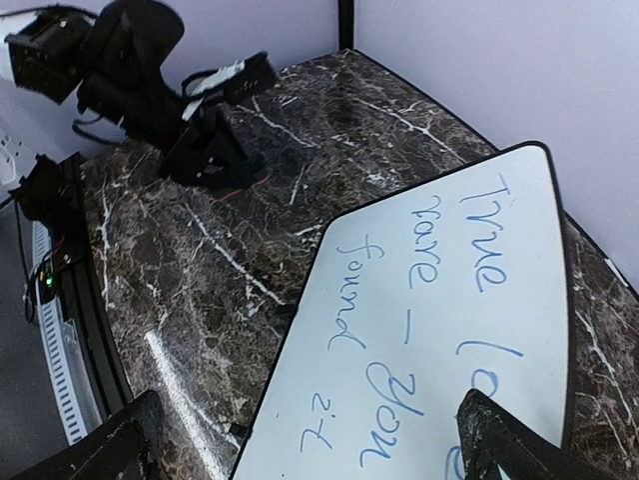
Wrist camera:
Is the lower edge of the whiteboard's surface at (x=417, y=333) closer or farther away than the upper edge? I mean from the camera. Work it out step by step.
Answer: Normal (right, down, forward): x=-0.69, y=-0.56, z=-0.46
Result: closer
